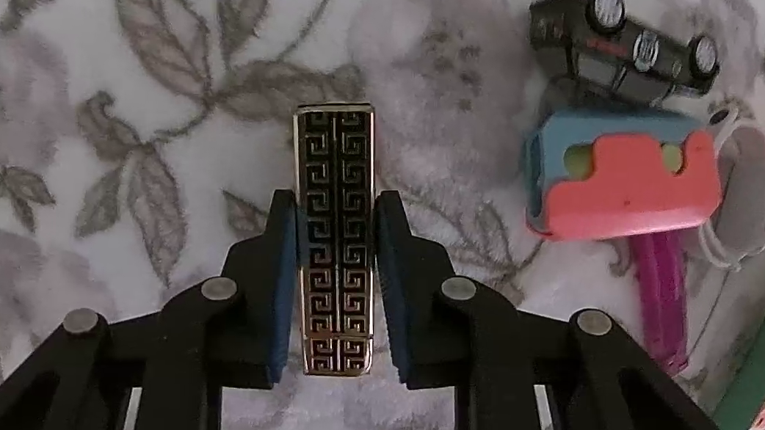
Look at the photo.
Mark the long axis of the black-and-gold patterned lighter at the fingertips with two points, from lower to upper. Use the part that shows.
(334, 377) and (339, 102)
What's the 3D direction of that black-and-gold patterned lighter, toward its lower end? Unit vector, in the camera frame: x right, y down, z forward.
[-0.03, 0.96, 0.29]
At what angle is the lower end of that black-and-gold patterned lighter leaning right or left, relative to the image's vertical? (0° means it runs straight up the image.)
Left by 1°
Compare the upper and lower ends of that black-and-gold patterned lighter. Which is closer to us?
Upper
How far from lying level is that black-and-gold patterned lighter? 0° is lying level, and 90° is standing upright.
7°
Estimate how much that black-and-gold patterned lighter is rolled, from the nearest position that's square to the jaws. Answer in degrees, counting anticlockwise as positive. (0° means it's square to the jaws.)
0
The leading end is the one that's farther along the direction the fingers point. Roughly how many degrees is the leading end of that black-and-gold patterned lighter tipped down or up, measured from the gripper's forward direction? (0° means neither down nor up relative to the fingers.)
Up by 75°
